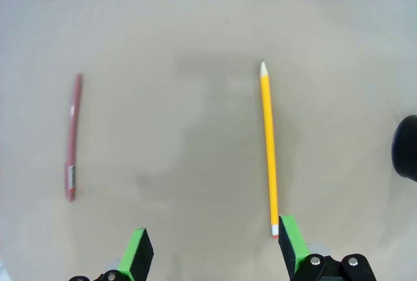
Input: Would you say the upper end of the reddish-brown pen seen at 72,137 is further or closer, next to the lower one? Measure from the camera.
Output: closer
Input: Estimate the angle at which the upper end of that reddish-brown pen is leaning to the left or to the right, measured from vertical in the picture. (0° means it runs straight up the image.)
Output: 4 deg right
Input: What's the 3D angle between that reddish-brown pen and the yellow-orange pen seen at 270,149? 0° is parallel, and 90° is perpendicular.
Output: 19 deg
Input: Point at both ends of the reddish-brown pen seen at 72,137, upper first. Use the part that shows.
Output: 80,73 and 70,201
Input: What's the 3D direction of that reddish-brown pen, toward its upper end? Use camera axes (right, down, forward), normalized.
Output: x=0.20, y=-0.97, z=-0.15
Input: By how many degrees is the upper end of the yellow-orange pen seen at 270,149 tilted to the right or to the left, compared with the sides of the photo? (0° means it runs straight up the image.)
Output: 4 deg left
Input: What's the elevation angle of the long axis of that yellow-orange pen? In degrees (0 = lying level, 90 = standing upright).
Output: 0 deg
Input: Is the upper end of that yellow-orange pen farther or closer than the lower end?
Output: closer
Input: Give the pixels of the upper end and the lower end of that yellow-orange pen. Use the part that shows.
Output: 261,61 and 274,237
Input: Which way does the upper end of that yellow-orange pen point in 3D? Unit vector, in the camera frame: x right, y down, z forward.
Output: x=-0.13, y=-0.98, z=-0.16
